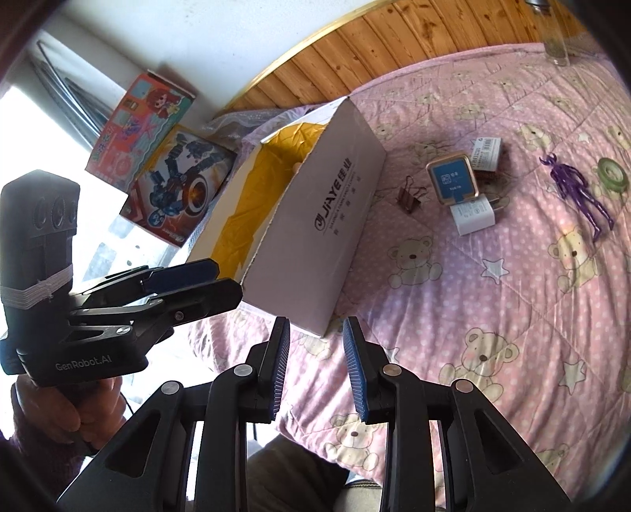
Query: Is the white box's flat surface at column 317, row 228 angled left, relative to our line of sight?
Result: No
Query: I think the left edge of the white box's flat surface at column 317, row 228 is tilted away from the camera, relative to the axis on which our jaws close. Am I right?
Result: No
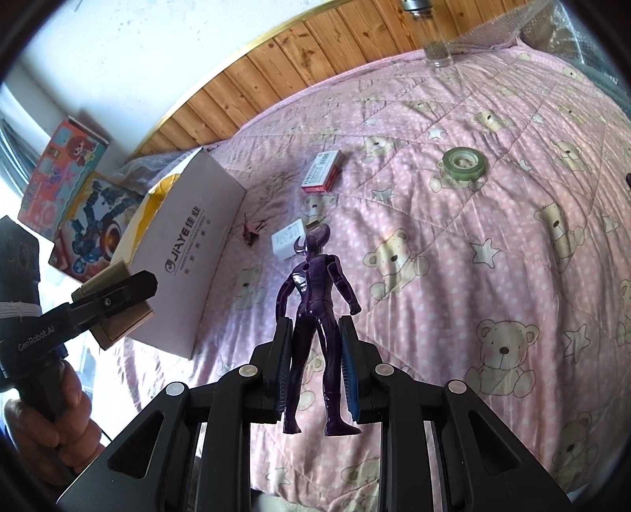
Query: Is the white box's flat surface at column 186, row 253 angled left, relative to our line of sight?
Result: No
